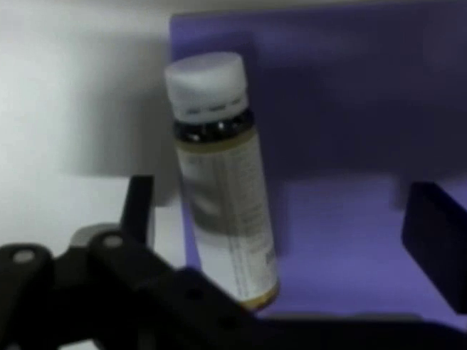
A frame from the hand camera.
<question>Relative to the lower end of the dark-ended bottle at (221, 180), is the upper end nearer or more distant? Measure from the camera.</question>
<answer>Nearer</answer>
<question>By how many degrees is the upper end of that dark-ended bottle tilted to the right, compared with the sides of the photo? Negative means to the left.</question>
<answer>-12</answer>
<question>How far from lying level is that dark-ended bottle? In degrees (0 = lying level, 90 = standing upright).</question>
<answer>4 degrees</answer>
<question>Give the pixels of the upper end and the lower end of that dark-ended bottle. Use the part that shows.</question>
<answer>(195, 55) and (249, 310)</answer>
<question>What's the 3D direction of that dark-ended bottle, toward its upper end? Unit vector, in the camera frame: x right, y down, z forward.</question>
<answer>x=-0.18, y=-0.90, z=-0.40</answer>
